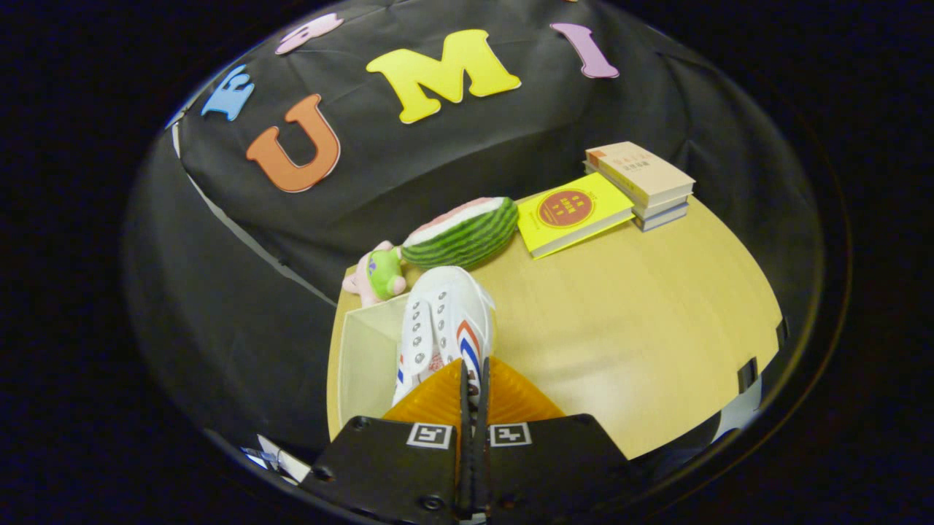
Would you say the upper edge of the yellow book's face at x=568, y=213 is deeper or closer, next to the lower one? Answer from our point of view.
deeper
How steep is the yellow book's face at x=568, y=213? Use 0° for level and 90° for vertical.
11 deg
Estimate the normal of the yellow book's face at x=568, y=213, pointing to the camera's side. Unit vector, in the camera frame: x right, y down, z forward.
x=-0.50, y=-0.52, z=-0.69
